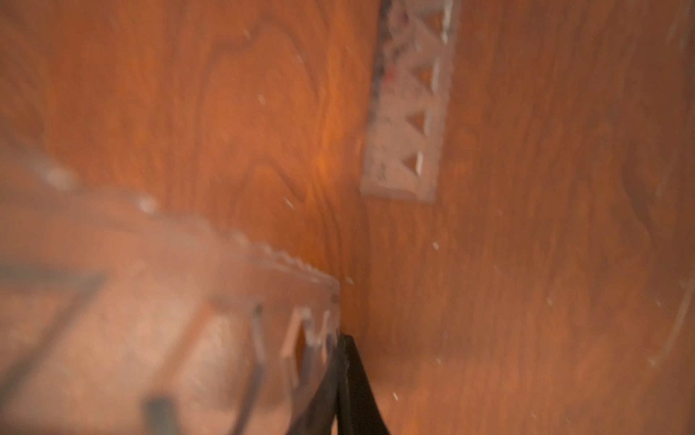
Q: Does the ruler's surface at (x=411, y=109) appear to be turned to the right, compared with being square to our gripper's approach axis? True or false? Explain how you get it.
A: Normal (right, down, forward): x=0.19, y=0.12, z=-0.97
Fingers: x=-0.03, y=-0.46, z=0.89
Result: True.
